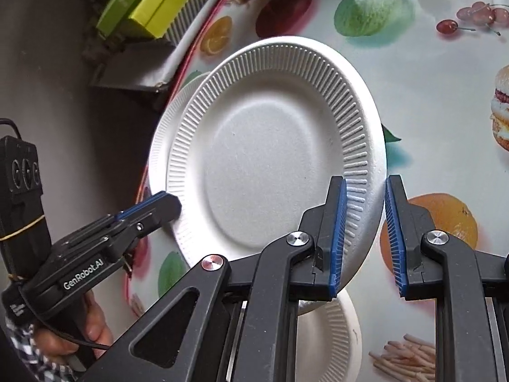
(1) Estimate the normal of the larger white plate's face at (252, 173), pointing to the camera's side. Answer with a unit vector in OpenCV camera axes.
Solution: [-0.65, -0.07, -0.76]
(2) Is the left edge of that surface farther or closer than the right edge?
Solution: Farther.
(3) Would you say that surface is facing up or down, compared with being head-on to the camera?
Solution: Up.
